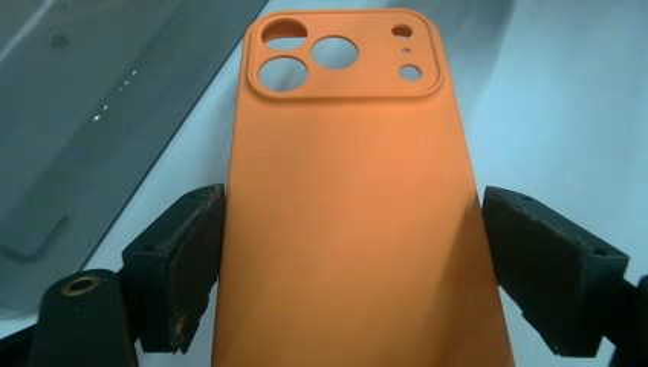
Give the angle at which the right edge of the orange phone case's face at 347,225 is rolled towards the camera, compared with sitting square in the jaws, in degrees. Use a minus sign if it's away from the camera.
-1

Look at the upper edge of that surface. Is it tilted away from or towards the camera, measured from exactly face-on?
Away

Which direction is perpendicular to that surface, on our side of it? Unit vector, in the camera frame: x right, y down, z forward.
x=0.01, y=-0.38, z=-0.92

